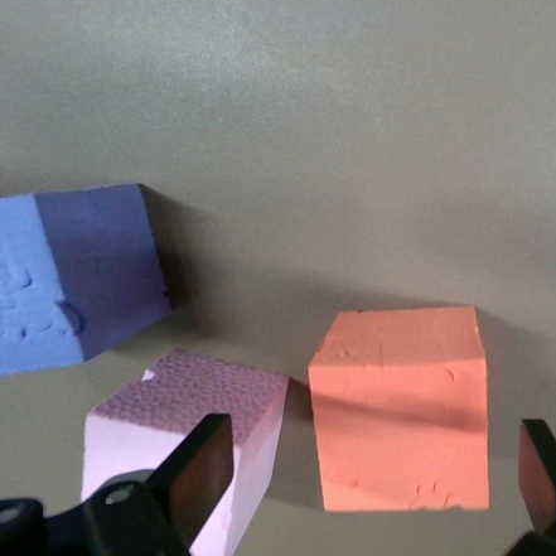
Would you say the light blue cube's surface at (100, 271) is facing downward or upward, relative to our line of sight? up
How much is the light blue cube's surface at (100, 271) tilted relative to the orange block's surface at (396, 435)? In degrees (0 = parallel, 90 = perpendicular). 90 degrees
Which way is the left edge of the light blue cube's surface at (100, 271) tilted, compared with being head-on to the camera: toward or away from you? toward
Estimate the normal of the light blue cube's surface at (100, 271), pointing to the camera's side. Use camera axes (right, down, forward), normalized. x=0.92, y=-0.13, z=-0.36
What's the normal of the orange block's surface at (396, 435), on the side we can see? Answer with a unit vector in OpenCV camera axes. x=-0.32, y=0.24, z=-0.92
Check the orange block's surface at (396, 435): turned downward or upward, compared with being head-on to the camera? down
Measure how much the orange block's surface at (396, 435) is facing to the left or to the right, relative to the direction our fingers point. left by 4 degrees
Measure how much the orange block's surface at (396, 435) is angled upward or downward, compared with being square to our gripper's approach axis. down by 7 degrees
